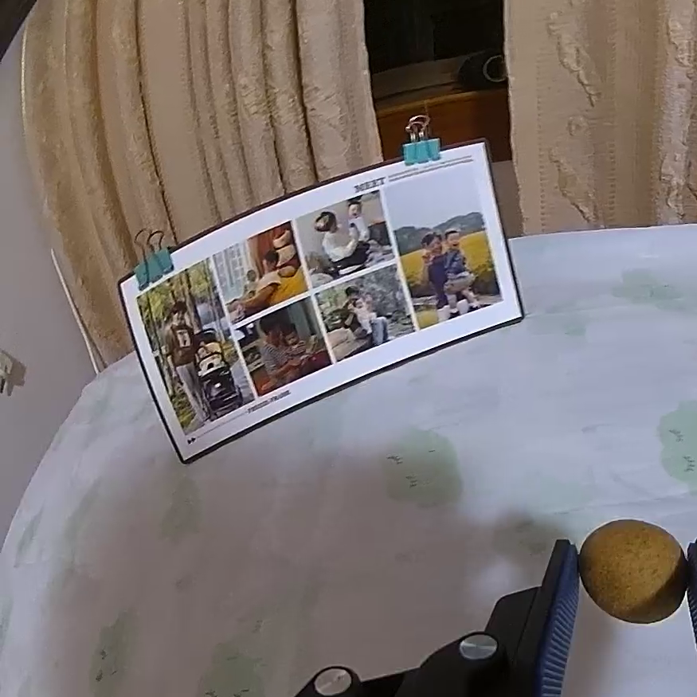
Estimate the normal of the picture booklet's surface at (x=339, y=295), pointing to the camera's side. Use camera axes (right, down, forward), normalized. x=0.01, y=0.16, z=-0.99
